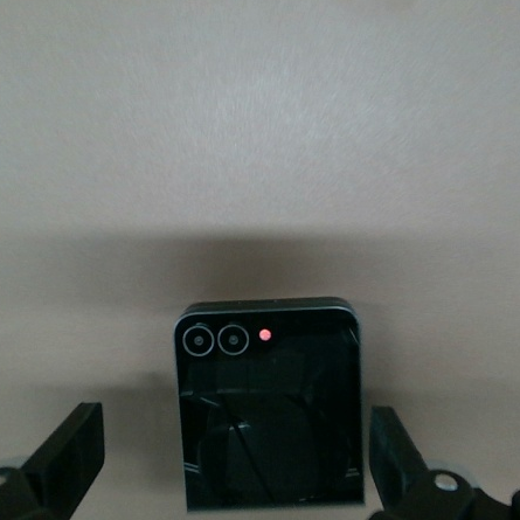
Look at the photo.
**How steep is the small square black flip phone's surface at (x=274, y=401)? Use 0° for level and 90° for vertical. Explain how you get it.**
Normal (right, down, forward): (-0.04, 0.13, -0.99)
Up: (-0.03, 0.16, -0.99)
Result: 2°

